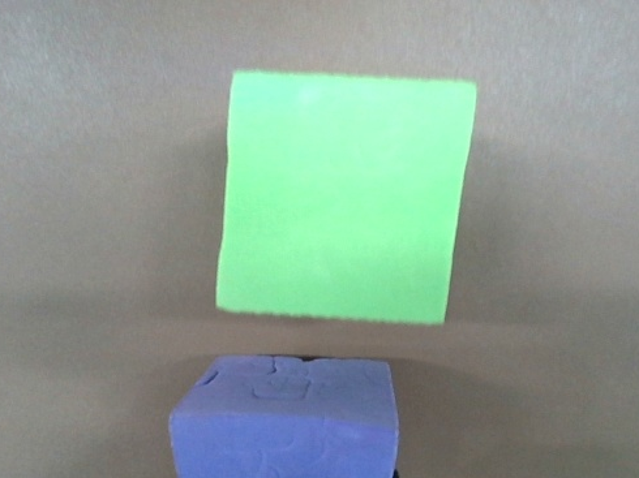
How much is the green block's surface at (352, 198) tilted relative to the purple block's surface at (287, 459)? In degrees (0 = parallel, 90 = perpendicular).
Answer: 3°.
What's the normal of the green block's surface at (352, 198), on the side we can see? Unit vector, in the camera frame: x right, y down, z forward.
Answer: x=-0.04, y=0.11, z=-0.99
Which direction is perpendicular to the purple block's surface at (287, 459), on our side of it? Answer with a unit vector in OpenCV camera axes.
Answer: x=-0.09, y=0.12, z=-0.99
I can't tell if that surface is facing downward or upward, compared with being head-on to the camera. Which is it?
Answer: Down.
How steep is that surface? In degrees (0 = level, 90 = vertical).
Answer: 4°.
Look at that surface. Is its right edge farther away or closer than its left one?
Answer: Closer.
